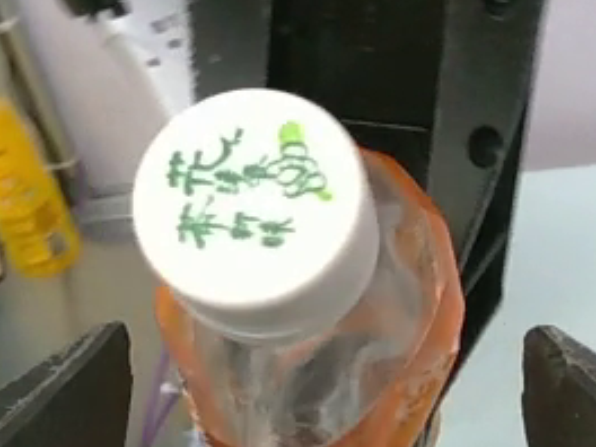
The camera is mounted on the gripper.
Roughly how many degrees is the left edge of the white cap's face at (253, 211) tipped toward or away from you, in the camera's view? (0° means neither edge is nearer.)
13° away from me.
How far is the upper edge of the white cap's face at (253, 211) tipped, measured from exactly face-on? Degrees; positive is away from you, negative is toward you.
19
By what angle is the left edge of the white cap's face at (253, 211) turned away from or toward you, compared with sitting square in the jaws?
7° away from me.
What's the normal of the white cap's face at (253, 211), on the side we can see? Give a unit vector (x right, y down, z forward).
x=-0.17, y=-0.31, z=-0.94
